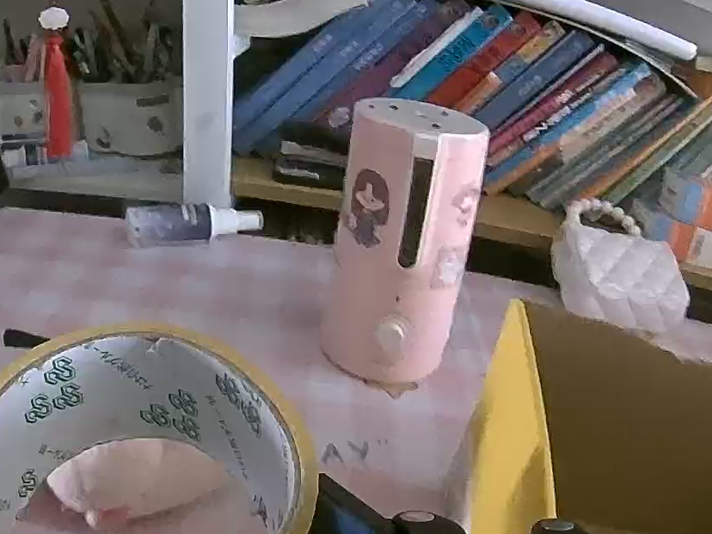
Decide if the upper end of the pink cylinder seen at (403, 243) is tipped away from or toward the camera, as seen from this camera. toward
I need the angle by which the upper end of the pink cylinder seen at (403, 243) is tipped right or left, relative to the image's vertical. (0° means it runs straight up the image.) 12° right
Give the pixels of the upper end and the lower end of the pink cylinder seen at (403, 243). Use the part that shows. (428, 104) and (369, 381)
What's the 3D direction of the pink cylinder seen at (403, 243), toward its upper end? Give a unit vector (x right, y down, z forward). [0.18, -0.88, -0.43]
